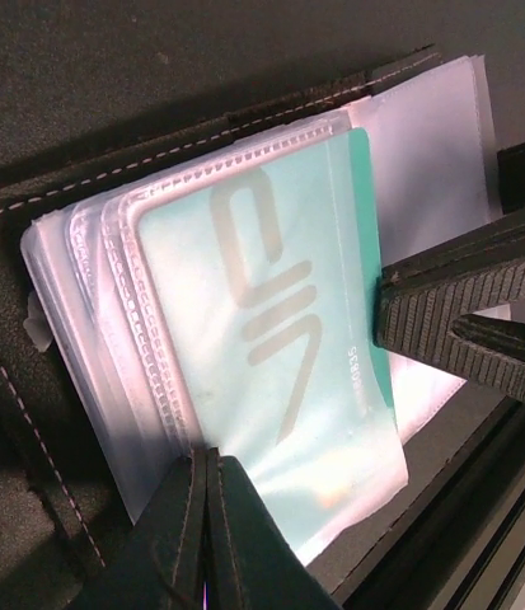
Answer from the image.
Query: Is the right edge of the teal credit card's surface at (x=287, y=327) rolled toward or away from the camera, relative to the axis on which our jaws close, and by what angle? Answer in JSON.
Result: {"direction": "away", "degrees": 35}
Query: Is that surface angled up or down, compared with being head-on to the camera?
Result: Down.
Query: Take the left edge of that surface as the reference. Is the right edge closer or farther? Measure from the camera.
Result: Farther.
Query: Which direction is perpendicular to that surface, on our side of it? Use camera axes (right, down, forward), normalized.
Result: x=0.65, y=0.13, z=-0.75
